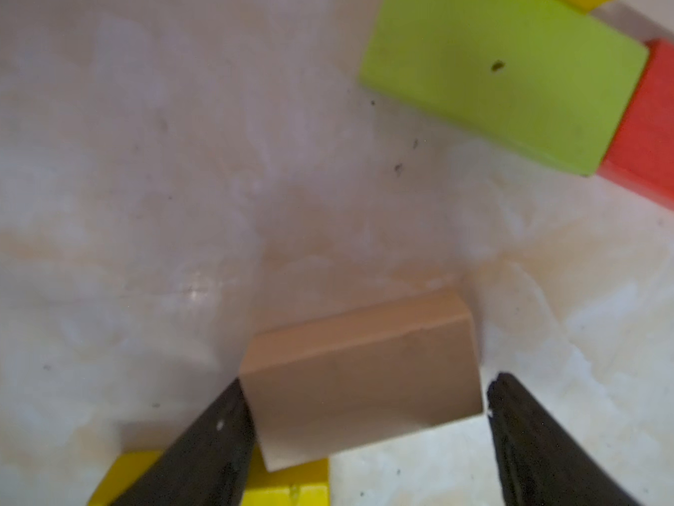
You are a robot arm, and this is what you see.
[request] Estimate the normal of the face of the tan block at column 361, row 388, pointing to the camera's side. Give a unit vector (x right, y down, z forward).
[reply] (0.00, 0.31, -0.95)
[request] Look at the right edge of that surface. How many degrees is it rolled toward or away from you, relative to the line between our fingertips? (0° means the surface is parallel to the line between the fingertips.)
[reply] Away by 6 degrees.
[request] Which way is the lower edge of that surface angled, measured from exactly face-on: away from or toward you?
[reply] Away.
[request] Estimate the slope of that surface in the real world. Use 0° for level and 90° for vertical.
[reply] 1 degree.
